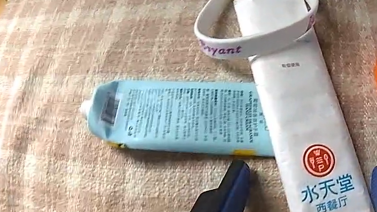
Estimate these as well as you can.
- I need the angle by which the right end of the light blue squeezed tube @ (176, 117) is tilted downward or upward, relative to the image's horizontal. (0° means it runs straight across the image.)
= 3 deg downward.
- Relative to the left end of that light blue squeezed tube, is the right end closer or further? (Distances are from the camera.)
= Closer.
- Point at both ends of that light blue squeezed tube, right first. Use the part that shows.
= (274, 121) and (80, 111)
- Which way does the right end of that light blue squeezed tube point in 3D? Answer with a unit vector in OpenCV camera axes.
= [0.99, 0.04, -0.11]
